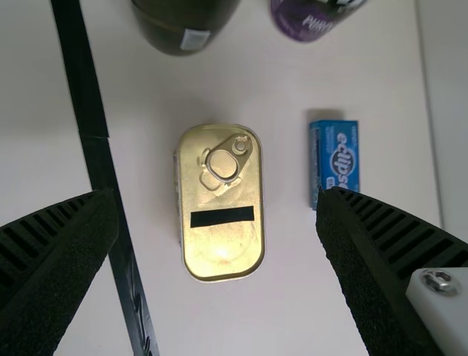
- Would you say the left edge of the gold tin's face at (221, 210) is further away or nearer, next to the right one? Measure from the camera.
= nearer
